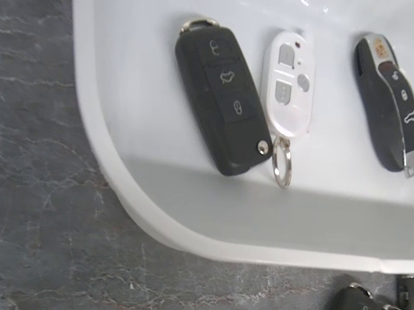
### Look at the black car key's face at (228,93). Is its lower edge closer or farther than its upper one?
closer

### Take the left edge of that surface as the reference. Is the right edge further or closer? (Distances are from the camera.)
further

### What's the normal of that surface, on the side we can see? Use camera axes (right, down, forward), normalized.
[0.33, -0.34, -0.88]

